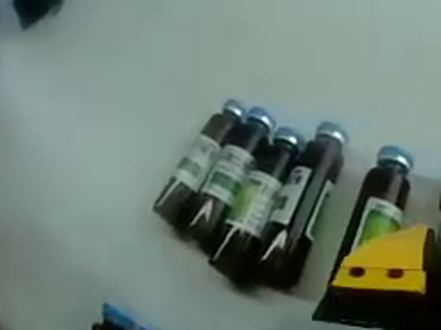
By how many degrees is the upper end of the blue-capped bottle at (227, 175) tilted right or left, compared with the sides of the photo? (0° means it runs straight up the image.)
28 deg right
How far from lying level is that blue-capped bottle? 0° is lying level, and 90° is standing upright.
0 deg
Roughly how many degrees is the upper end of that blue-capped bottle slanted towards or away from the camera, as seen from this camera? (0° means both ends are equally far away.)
20 deg away from the camera
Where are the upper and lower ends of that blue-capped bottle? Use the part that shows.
(265, 109) and (193, 243)
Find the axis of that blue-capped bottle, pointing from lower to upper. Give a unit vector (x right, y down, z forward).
x=0.51, y=-0.80, z=0.33
